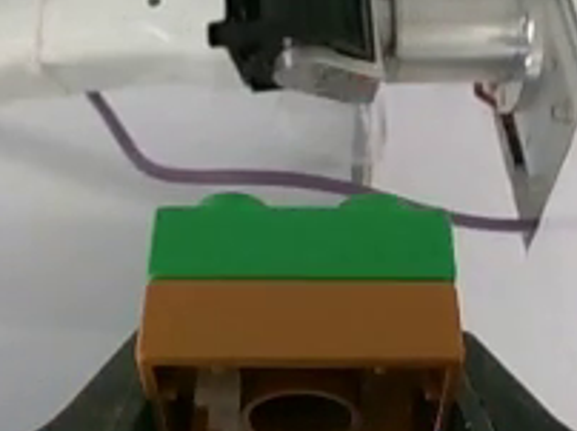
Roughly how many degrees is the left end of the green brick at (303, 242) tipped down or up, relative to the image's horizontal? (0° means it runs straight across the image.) 0°
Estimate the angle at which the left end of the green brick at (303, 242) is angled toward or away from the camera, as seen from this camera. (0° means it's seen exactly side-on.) 2° away from the camera
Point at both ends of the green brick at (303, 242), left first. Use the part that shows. (150, 243) and (455, 241)
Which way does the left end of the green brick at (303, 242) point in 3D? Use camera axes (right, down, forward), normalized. (-1.00, 0.01, 0.04)
